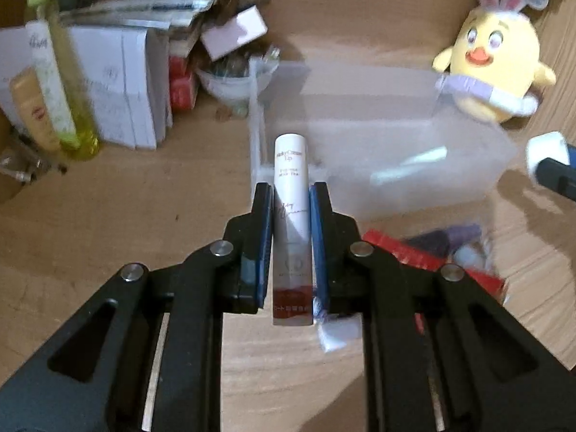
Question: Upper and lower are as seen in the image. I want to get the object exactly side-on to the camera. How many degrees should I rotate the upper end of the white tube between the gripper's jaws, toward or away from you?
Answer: Turn it toward me by 22 degrees

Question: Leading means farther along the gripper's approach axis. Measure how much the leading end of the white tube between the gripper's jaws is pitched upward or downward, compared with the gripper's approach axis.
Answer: Upward by 33 degrees

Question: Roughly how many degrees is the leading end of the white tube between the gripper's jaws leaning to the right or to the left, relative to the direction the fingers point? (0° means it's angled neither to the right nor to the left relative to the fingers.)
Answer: To the left by 1 degree

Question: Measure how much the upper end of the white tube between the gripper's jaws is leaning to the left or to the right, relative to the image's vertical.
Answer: To the left by 1 degree

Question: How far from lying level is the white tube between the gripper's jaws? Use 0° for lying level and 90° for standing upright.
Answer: 12 degrees

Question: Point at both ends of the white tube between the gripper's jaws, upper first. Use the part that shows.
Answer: (290,133) and (294,325)

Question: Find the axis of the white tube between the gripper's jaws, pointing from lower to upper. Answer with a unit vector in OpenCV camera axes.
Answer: (-0.01, -0.93, 0.38)

